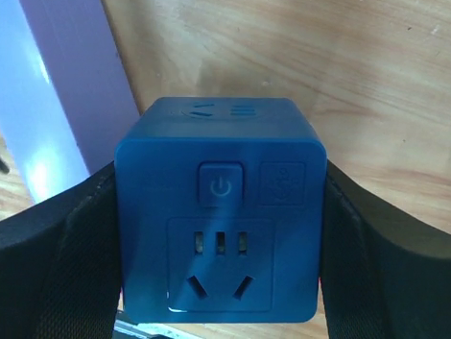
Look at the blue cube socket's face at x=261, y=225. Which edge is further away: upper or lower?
The lower edge
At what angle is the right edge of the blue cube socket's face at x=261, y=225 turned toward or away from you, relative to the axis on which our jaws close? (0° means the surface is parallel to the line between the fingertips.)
Away from me by 1°
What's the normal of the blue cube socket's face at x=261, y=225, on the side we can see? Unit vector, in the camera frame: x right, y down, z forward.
x=-0.03, y=0.33, z=-0.94
